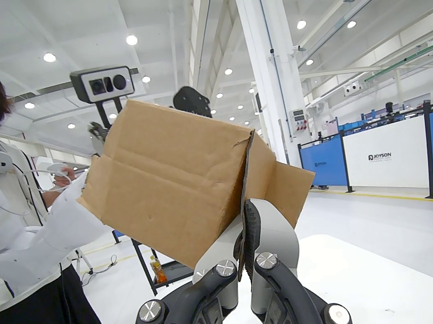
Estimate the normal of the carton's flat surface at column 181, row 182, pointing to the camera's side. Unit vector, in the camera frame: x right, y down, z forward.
x=-0.39, y=-0.20, z=-0.90
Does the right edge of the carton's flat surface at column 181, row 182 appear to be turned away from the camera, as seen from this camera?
no
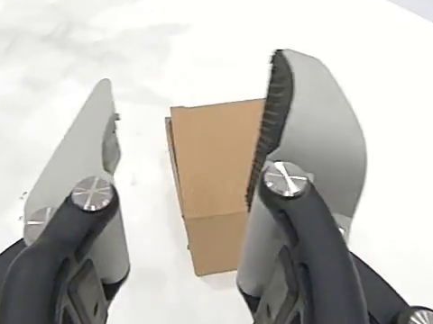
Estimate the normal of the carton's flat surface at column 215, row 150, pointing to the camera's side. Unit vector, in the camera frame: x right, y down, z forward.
x=0.00, y=-0.48, z=-0.87
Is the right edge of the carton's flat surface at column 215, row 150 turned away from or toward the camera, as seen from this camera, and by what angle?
0 degrees
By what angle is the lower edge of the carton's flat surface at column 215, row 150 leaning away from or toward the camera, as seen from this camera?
toward by 30 degrees
